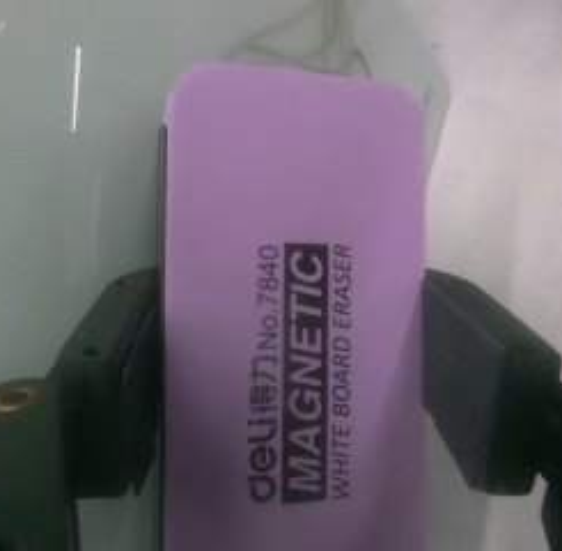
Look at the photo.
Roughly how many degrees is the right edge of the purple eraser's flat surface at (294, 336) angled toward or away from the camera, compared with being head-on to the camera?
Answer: 19 degrees away from the camera
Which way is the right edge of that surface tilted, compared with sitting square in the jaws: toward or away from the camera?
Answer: away from the camera
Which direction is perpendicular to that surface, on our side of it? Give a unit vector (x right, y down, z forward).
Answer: [0.30, -0.08, -0.95]
